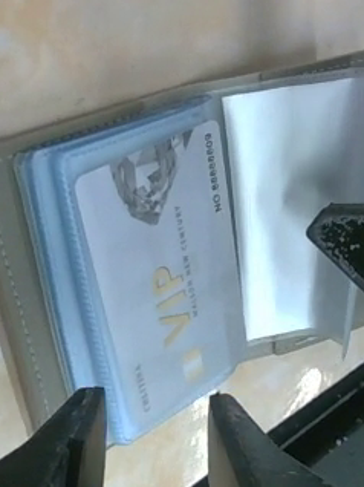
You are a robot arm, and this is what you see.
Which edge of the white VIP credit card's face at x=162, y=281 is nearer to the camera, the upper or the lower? Upper.
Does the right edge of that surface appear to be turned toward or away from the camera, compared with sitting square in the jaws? Away.
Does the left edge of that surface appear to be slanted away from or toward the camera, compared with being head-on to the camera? Toward.
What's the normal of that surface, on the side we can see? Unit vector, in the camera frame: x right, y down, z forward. [0.66, 0.21, -0.72]
